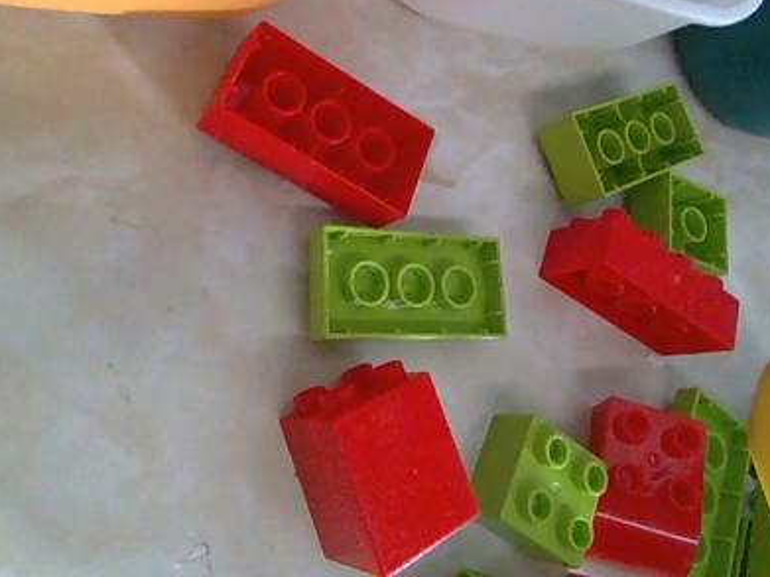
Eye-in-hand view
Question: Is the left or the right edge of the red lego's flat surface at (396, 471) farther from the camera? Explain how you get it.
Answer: Normal (right, down, forward): x=0.49, y=-0.13, z=-0.86
Result: right

